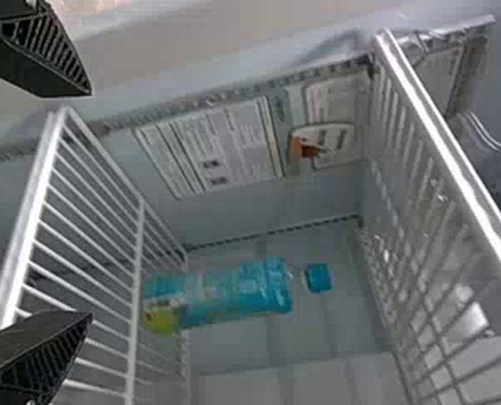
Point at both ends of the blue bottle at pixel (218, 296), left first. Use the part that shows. (144, 310) and (290, 282)
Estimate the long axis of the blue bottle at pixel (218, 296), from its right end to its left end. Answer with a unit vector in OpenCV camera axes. x=-0.97, y=0.23, z=0.11
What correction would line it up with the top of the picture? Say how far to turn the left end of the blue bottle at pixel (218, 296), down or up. turn it 11° up
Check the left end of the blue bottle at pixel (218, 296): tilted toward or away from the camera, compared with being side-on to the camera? away
